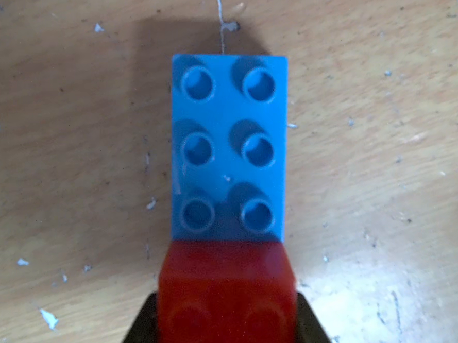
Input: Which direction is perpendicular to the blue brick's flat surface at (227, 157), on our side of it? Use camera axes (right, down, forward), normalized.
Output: [0.01, 0.20, -0.98]
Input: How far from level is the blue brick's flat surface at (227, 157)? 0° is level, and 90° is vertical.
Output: 3°
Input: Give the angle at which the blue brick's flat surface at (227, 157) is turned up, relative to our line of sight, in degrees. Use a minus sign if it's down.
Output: -9
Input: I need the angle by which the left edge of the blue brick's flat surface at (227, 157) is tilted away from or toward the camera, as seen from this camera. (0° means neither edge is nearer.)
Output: 0°
